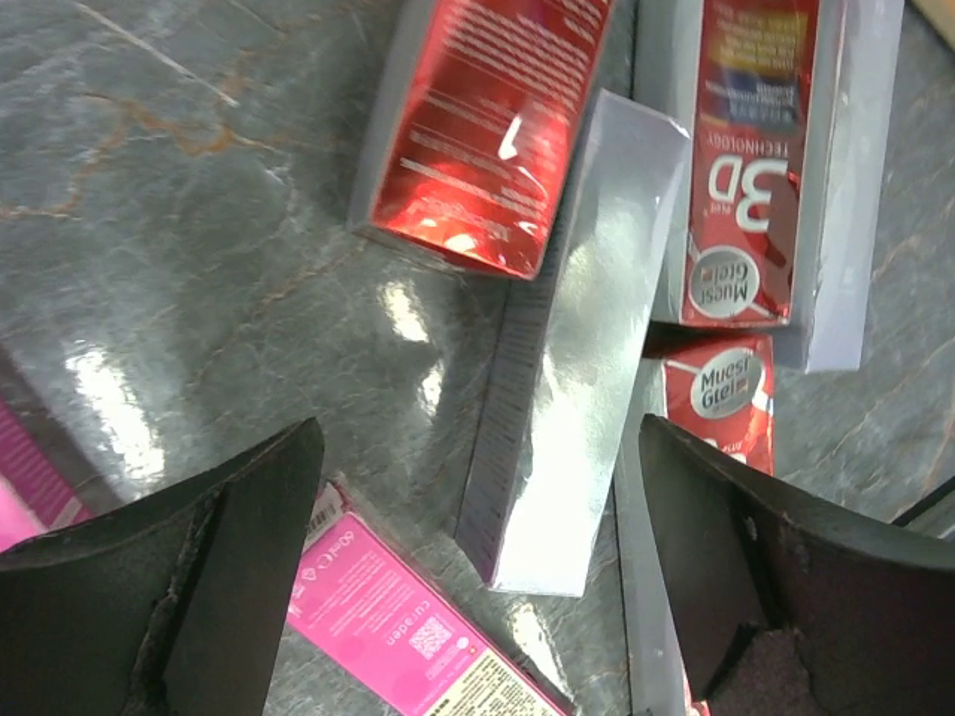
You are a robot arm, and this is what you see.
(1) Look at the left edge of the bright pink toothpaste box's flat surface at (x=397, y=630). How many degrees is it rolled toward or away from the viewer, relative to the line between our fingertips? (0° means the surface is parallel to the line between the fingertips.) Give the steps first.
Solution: Normal (right, down, forward): (0.38, 0.11, -0.92)
Line between the fingertips: (1.00, -0.01, -0.02)
Result: toward by 23°
